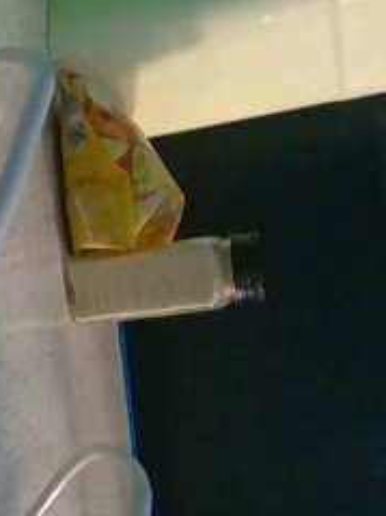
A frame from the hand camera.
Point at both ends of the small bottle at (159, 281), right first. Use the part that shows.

(261, 267) and (67, 294)

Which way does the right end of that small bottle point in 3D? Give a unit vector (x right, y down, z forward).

[0.98, -0.14, -0.13]

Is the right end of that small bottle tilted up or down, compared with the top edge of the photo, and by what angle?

8 degrees up

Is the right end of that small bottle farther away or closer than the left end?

closer

